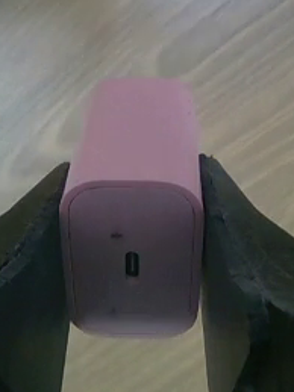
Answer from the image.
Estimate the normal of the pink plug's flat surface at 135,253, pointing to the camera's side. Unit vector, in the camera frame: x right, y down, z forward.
x=-0.01, y=0.51, z=-0.86
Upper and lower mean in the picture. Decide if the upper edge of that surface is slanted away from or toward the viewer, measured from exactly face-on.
toward the viewer
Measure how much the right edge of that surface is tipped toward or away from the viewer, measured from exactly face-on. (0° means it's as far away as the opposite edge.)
1 deg toward the viewer
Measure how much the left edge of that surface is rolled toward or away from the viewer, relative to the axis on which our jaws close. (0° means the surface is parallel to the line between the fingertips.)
1 deg toward the viewer
